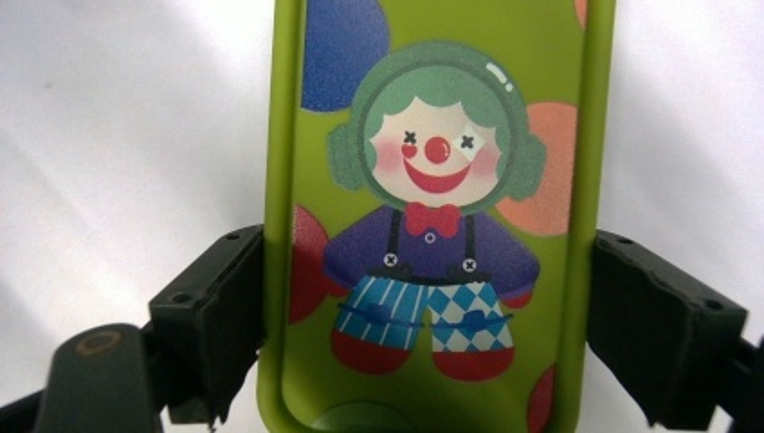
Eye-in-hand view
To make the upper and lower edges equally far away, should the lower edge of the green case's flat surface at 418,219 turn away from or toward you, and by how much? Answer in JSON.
{"turn": "toward", "degrees": 3}

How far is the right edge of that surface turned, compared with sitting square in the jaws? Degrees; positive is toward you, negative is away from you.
2

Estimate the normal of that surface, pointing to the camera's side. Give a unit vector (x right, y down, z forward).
(-0.02, 0.04, -1.00)

